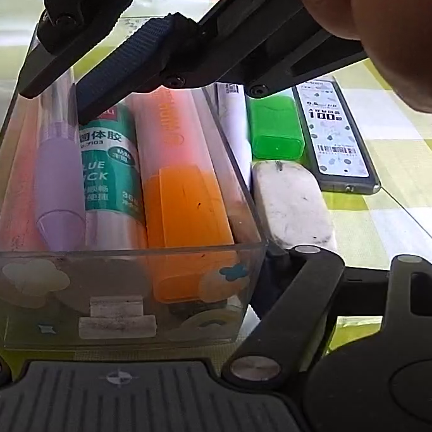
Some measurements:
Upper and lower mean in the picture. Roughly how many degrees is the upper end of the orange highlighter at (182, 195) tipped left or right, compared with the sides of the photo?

11 degrees left

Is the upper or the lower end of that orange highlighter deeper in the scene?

The upper end

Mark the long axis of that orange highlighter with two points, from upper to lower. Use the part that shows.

(160, 88) and (203, 302)

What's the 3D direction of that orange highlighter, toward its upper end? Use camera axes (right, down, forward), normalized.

(-0.18, -0.65, 0.73)

